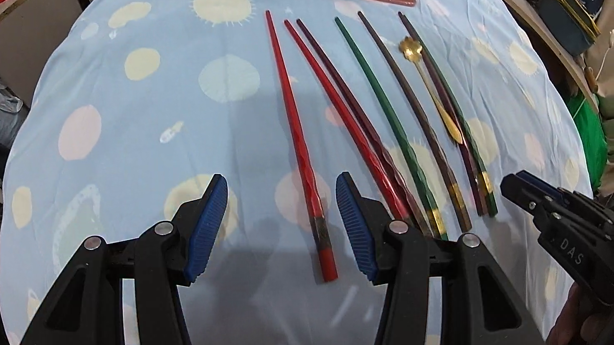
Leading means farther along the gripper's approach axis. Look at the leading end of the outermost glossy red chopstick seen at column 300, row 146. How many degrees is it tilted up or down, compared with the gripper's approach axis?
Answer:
41 deg up
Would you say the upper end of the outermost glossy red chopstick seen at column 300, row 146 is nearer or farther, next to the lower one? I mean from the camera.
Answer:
farther
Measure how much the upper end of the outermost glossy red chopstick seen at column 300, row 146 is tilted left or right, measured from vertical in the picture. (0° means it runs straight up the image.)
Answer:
13 deg left
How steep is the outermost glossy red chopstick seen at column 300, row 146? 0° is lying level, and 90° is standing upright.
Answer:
1 deg
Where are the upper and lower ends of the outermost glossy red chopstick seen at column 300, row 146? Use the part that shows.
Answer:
column 266, row 10 and column 331, row 281
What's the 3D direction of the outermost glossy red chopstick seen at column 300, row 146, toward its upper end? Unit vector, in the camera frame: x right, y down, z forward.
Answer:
x=-0.22, y=-0.92, z=0.31
